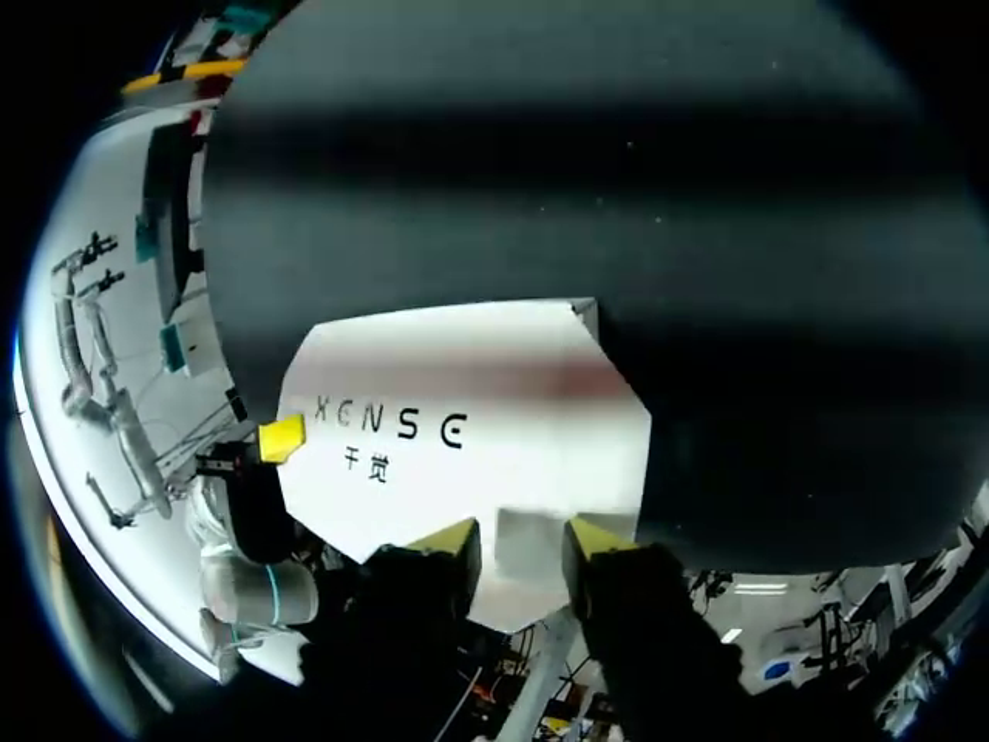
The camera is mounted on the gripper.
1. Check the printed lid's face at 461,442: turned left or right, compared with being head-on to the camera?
left
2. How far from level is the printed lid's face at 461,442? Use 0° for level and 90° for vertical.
33°
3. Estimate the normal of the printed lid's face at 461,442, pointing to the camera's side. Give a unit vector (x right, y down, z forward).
[-0.45, -0.20, -0.87]
